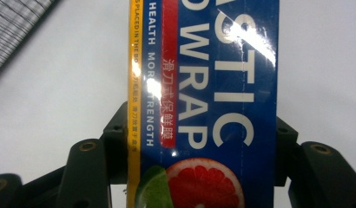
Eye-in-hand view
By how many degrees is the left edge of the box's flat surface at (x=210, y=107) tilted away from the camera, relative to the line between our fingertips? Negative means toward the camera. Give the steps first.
Normal (right, down, forward): x=0.01, y=0.05, z=-1.00
Line between the fingertips: x=1.00, y=0.01, z=0.04
Result: 2
